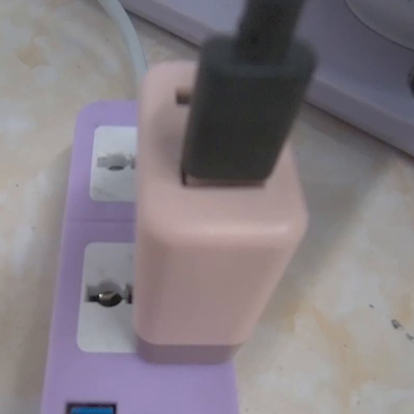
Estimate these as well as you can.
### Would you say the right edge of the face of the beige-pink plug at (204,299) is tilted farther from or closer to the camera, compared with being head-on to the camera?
Farther

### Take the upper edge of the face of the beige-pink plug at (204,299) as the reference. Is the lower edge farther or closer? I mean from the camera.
Farther

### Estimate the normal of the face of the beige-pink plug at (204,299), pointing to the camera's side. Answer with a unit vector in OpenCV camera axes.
x=0.12, y=0.65, z=-0.75

